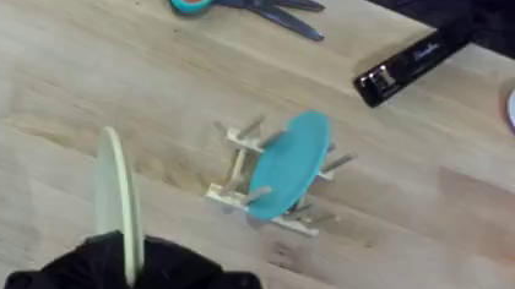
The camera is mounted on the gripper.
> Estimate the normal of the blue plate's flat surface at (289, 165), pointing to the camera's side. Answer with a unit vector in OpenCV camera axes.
x=-0.80, y=-0.46, z=-0.38
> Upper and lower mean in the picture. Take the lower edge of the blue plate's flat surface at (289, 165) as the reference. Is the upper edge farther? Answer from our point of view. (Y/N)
Y
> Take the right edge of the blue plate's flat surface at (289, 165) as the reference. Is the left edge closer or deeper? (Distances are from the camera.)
deeper
